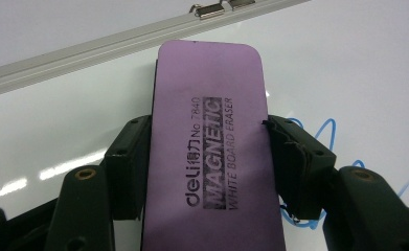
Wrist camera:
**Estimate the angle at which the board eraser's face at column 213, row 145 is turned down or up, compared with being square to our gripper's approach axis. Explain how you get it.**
Normal (right, down, forward): [0.14, -0.37, -0.92]
Fingers: [-0.07, -0.32, 0.95]
Result: 40° up

